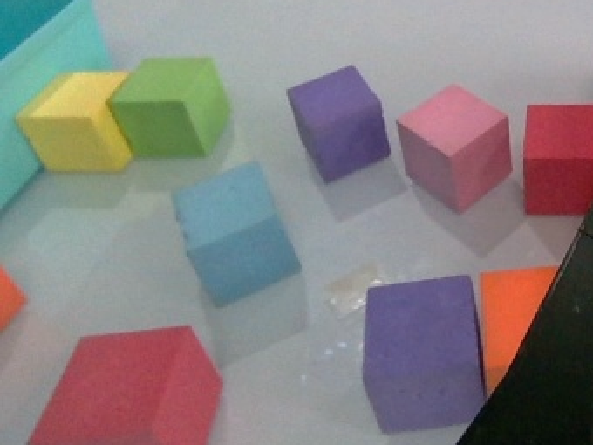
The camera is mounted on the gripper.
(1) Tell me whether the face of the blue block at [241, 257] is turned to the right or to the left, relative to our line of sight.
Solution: right
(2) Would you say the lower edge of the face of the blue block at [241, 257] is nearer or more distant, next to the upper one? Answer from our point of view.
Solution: more distant
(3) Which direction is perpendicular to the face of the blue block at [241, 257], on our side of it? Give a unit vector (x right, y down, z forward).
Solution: (0.31, 0.65, -0.70)
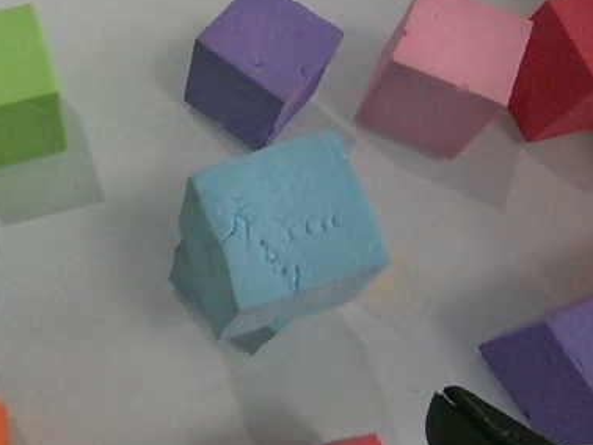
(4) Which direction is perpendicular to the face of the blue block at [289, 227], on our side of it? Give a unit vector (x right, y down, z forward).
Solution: (0.25, -0.43, -0.87)
